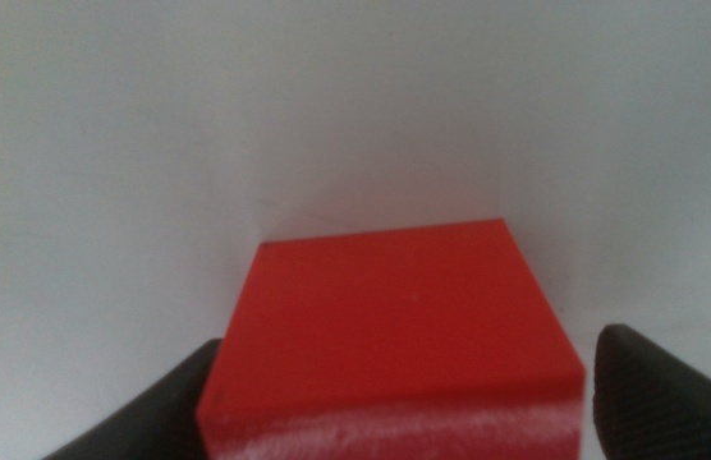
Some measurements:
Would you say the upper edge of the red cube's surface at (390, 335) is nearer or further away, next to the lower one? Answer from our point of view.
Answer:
Further away.
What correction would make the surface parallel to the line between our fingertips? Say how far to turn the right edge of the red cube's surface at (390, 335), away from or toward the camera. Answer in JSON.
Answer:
{"turn": "none", "degrees": 0}
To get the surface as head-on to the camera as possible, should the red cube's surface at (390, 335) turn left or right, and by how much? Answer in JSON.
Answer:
{"turn": "right", "degrees": 4}
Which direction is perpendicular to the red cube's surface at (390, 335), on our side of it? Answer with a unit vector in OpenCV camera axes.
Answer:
x=-0.08, y=-0.87, z=-0.49
